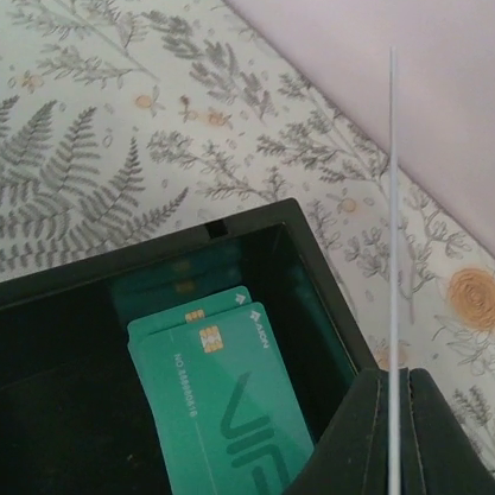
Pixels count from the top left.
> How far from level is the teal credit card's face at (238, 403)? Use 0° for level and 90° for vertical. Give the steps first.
Normal (right, down, forward): (0.03, -0.38, -0.92)
Up: (0.08, -0.40, -0.91)
Result: 3 degrees
